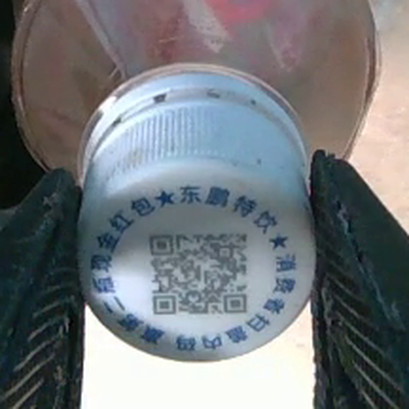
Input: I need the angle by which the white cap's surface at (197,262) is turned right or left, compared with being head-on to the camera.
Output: 1 degree right
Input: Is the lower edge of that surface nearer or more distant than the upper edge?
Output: More distant
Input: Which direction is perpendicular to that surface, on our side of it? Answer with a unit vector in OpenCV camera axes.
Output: (0.03, 0.57, -0.82)
